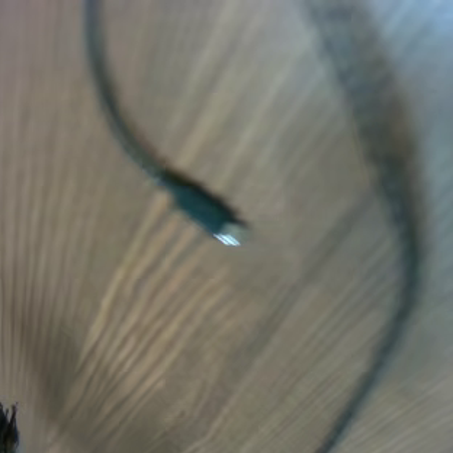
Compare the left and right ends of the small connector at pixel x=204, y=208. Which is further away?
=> the left end
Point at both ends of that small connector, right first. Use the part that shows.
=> x=243, y=242 and x=164, y=173
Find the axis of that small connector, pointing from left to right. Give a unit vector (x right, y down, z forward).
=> x=0.74, y=0.64, z=-0.19
